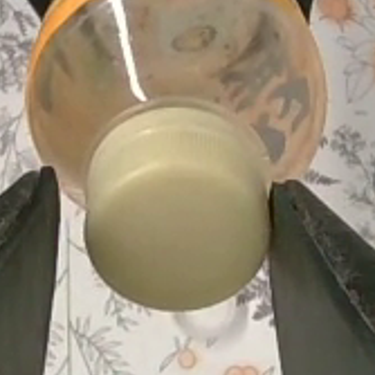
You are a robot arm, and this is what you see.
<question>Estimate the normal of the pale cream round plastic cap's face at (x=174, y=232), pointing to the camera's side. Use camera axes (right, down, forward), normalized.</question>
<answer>x=0.04, y=0.44, z=-0.90</answer>
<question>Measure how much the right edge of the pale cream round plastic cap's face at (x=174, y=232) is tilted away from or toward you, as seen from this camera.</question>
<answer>2 deg away</answer>
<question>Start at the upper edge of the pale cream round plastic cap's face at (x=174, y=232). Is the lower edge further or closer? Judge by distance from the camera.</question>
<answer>further</answer>
